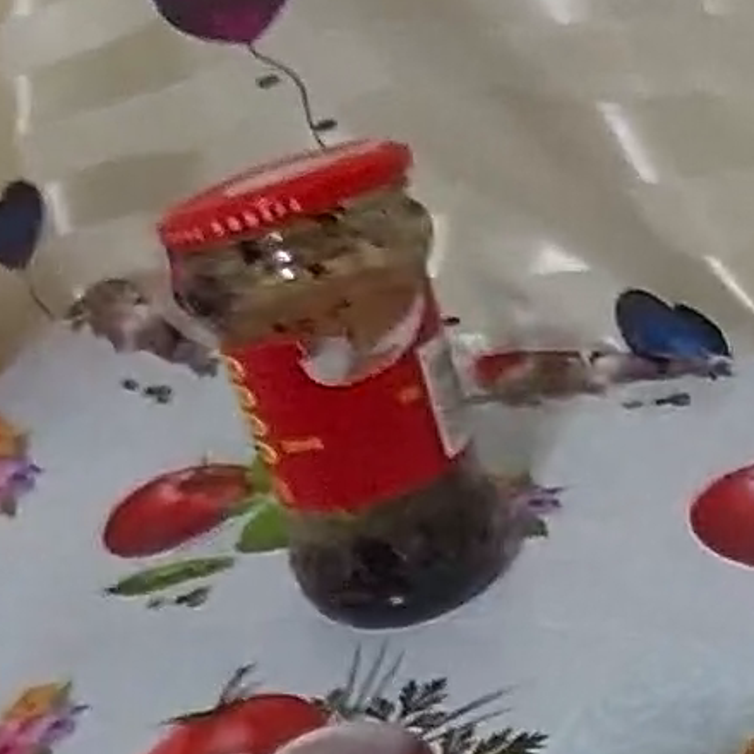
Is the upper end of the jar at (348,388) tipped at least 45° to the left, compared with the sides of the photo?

no

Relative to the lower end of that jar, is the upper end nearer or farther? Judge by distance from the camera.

nearer

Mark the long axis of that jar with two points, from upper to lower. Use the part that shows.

(264,165) and (434,615)

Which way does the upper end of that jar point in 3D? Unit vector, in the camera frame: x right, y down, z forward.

(-0.32, -0.89, -0.33)

